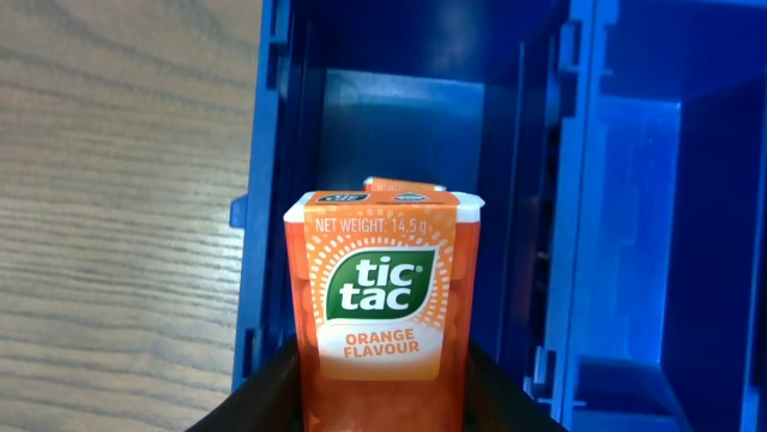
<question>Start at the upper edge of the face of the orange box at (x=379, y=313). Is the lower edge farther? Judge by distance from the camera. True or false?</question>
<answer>true</answer>
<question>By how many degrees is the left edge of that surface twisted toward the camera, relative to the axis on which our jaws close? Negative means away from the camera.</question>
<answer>1</answer>
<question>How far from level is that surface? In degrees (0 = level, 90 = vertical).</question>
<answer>11 degrees</answer>
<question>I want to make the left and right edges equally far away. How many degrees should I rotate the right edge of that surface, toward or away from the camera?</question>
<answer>0 degrees</answer>
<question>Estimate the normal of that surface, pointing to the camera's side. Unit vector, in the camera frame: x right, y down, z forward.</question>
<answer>x=0.01, y=0.18, z=-0.98</answer>
